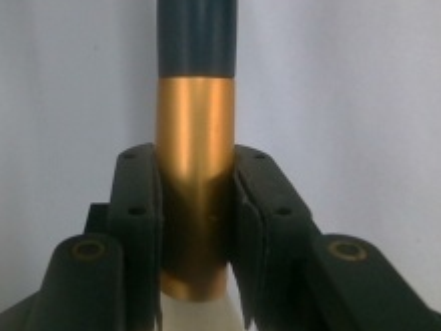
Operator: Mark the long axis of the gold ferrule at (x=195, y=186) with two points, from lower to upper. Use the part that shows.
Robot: (x=192, y=298) and (x=198, y=77)
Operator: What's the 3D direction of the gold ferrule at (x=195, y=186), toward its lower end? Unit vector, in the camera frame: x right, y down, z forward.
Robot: x=-0.03, y=0.99, z=0.11
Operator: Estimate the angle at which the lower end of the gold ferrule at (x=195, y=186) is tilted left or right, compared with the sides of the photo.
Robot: left by 1°
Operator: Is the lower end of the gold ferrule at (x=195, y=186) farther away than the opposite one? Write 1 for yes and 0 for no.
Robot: 1
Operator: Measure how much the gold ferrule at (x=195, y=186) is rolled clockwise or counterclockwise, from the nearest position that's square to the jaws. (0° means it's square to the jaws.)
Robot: clockwise by 1°
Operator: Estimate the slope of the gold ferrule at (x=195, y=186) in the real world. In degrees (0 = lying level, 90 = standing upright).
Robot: 14°
